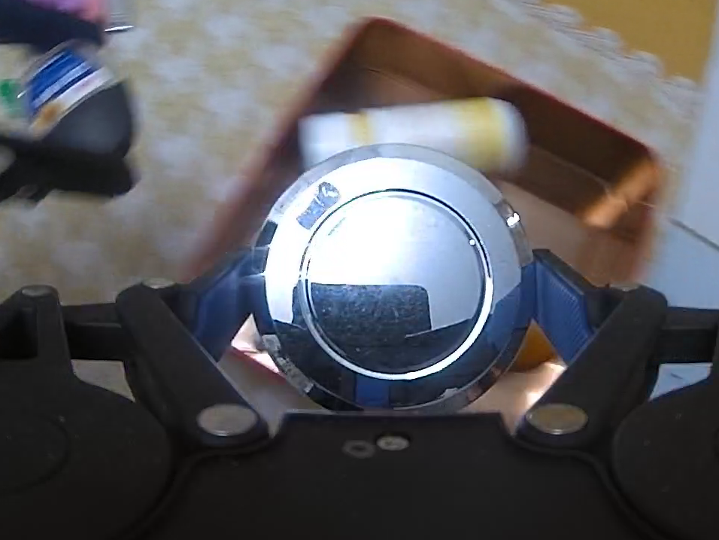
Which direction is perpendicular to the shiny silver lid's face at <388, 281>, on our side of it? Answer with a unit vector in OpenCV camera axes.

x=-0.02, y=-0.11, z=-0.99

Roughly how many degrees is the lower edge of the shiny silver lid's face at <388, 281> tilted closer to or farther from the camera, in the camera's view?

closer by 5°

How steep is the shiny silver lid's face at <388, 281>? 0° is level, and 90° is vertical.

7°

